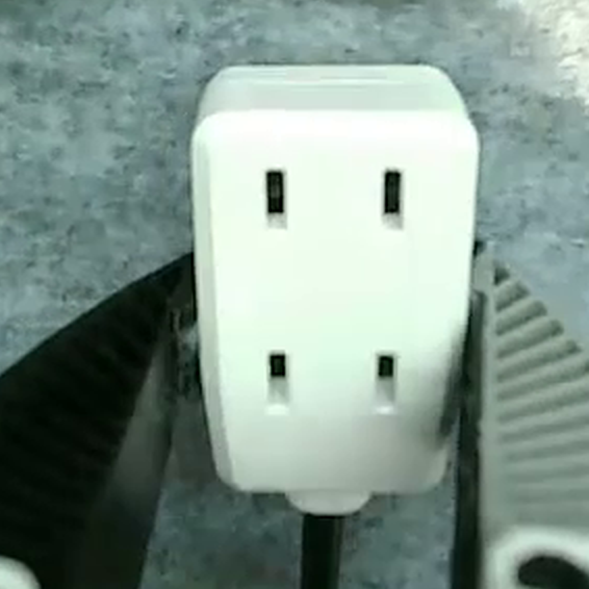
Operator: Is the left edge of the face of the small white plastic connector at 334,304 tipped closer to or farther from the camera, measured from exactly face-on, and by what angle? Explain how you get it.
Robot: Normal (right, down, forward): x=0.01, y=0.52, z=-0.85
Result: 3 degrees closer to the camera
